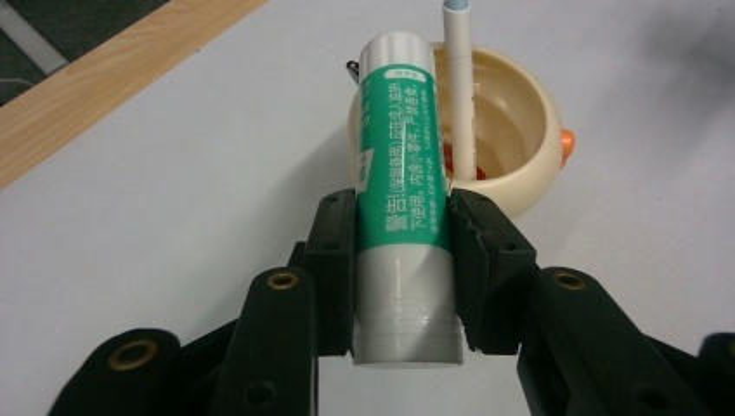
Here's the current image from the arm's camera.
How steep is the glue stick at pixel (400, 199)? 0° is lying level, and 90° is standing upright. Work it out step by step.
Ends: upper (391, 32); lower (408, 364)
Axis, lower to upper (right, down, forward): (-0.01, -0.90, 0.43)
Up: (0.02, -0.42, -0.91)
Result: 0 deg
